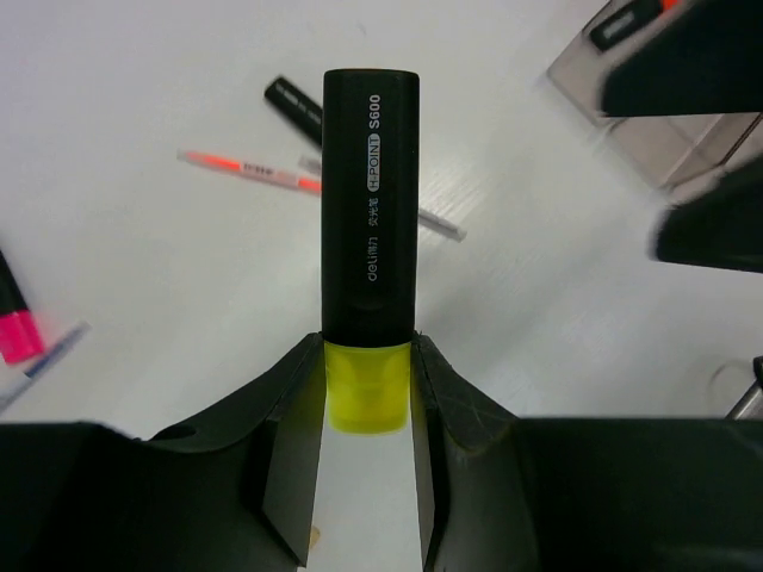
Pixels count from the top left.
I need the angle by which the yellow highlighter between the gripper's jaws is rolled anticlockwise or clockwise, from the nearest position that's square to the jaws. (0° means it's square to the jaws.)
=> 2 deg clockwise
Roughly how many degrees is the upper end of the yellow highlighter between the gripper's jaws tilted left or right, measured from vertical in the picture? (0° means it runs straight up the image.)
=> 0 deg
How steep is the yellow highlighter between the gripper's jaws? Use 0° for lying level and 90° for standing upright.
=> 23 deg
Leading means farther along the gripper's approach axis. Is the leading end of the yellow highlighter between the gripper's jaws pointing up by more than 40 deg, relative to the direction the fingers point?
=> Yes
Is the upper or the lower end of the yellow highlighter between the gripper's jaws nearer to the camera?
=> Upper
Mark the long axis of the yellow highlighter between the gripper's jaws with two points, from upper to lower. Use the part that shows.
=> (369, 69) and (367, 433)
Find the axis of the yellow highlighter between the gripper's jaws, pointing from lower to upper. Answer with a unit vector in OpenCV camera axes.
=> [0.01, -0.96, -0.29]
